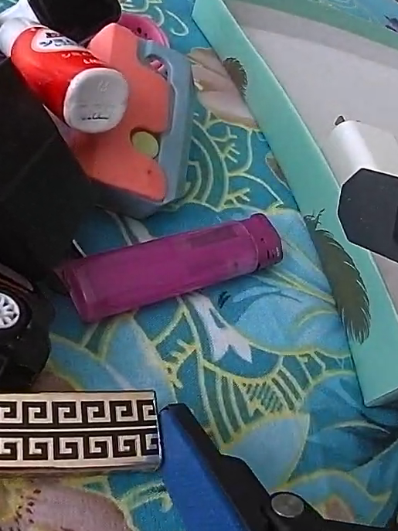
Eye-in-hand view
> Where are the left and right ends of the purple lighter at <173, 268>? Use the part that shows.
<64, 298> and <279, 236>
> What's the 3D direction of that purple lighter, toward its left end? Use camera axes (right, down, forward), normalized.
x=-0.80, y=0.23, z=-0.56
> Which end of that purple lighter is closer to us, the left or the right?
Left.
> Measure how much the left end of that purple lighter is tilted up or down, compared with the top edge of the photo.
16 degrees down.
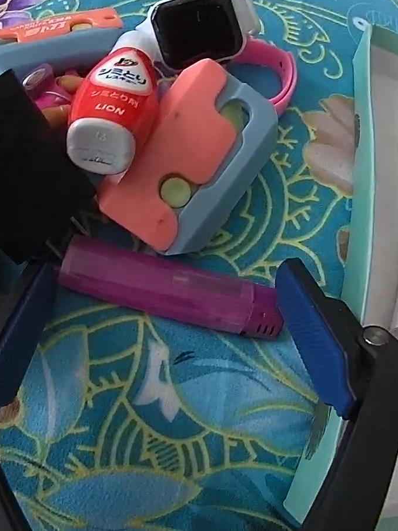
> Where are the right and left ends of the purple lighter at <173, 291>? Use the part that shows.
<284, 318> and <64, 256>
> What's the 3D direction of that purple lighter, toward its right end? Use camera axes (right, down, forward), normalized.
x=0.96, y=0.27, z=0.07
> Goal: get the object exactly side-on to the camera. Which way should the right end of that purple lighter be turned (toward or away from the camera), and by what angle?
Turn it 1 degree toward the camera.
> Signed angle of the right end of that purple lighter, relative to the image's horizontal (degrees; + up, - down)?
-16
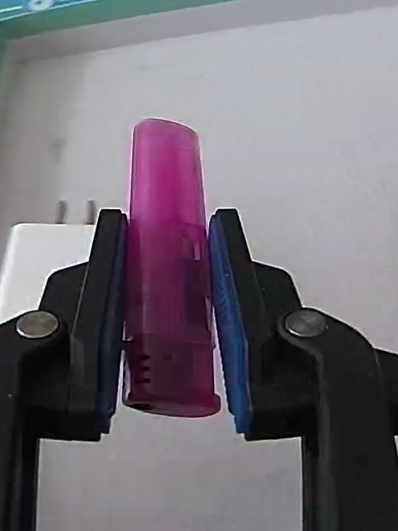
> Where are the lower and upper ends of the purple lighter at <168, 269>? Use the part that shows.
<167, 418> and <168, 118>
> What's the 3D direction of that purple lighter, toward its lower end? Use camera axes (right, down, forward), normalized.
x=0.03, y=0.90, z=-0.44
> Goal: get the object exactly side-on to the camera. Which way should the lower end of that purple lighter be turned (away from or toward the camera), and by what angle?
Turn it 28 degrees away from the camera.
